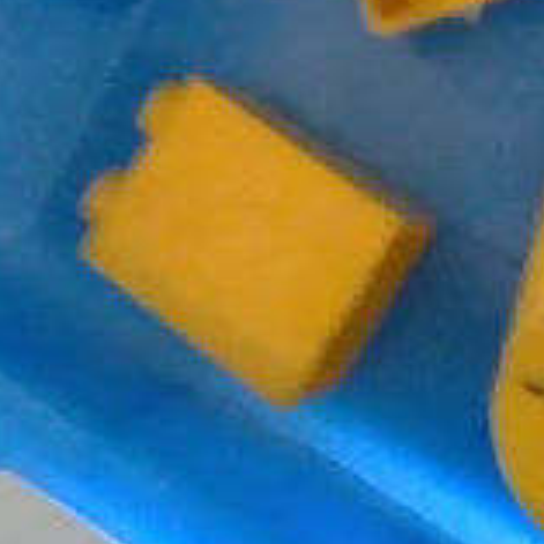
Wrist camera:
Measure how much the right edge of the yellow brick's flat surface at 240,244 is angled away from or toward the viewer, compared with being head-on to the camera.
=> 15° toward
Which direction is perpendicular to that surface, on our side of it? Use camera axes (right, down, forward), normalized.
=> [-0.23, 0.01, -0.97]
